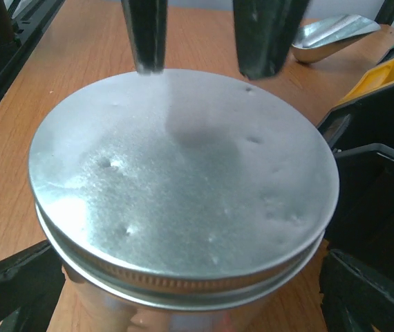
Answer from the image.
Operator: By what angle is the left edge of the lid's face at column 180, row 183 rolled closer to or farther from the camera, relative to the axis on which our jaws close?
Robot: 5 degrees closer
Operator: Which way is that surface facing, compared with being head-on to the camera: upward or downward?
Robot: up
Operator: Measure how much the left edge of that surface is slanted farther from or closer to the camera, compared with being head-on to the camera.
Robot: 4 degrees closer
